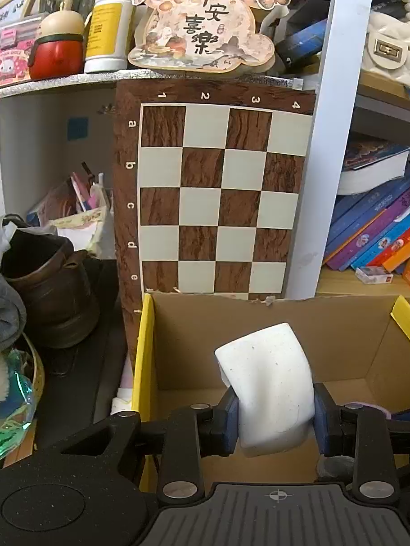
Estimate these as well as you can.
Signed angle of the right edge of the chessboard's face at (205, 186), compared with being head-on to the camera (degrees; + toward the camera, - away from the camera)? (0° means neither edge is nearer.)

-1

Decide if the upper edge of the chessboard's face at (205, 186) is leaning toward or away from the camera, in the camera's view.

toward

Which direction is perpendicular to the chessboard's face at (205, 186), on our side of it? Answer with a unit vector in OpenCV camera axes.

(0.03, 0.48, -0.87)

